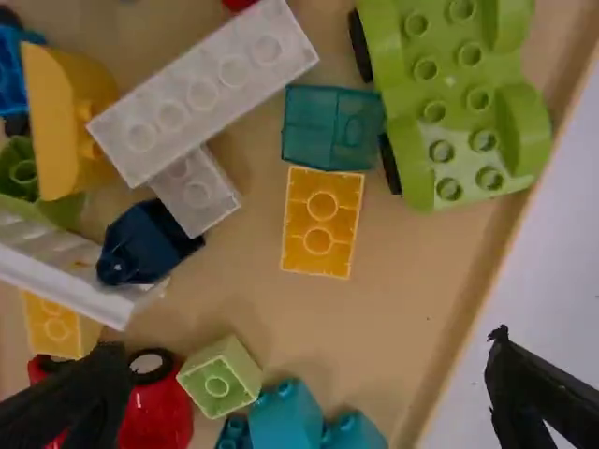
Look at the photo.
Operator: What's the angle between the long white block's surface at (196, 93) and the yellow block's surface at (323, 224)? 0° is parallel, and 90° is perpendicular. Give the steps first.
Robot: Normal (right, down, forward): [-0.01, 0.29, -0.96]
Other normal: [-0.14, 0.25, -0.96]
Result: 8°
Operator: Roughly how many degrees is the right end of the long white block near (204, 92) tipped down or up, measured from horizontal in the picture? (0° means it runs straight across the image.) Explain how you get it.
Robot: Ends: right (300, 23); left (108, 161)
Result: 36° up
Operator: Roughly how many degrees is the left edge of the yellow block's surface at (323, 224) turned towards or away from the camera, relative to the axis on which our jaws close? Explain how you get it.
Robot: Normal (right, down, forward): [-0.14, 0.25, -0.96]
Line between the fingertips: [1.00, -0.01, -0.03]
Result: 7° away from the camera
